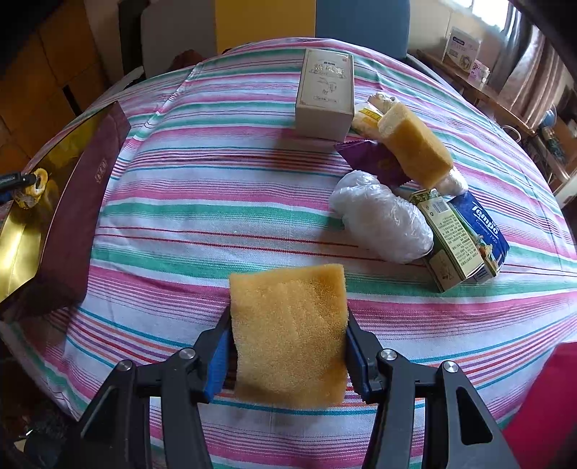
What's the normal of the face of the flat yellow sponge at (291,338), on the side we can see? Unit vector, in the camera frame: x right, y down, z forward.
(-0.03, -0.36, -0.93)
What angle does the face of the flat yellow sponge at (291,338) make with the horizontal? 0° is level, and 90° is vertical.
10 degrees
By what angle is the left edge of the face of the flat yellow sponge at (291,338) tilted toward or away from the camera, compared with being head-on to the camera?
away from the camera by 1 degree
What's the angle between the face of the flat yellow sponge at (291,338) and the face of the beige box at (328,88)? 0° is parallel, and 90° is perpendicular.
16 degrees
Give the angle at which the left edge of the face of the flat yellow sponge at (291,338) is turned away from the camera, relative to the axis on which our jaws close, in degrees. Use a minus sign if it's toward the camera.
2
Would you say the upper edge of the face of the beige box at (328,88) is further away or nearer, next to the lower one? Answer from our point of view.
further away
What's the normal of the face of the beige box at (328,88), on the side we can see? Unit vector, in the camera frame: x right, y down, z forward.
(-0.01, -0.09, -1.00)
